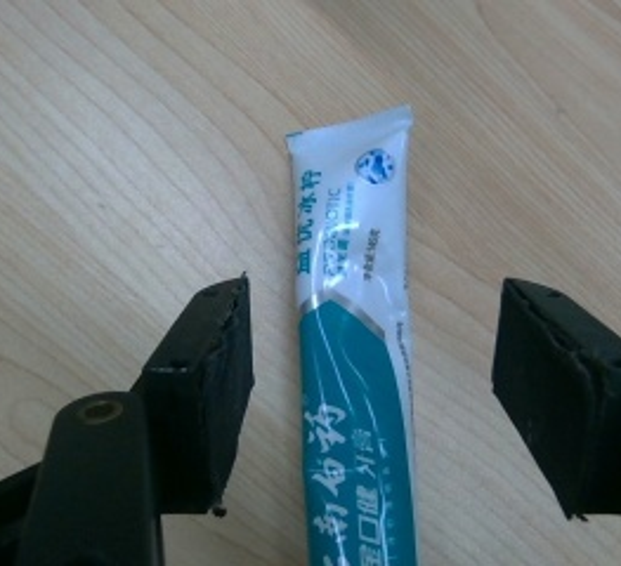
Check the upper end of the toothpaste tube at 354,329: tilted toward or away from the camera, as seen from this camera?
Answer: Away from the camera.
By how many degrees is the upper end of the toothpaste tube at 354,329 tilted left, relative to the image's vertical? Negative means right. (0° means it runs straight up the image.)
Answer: 3
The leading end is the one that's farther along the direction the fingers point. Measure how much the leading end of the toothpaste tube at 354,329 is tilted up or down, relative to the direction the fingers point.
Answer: Up by 58 degrees.
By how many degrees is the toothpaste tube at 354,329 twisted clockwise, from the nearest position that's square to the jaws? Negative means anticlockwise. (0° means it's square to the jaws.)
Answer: -3
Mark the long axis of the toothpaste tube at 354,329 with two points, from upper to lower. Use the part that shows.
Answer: 342,110 and 366,565
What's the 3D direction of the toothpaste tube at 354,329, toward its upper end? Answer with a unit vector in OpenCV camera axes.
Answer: (-0.03, -0.97, 0.25)
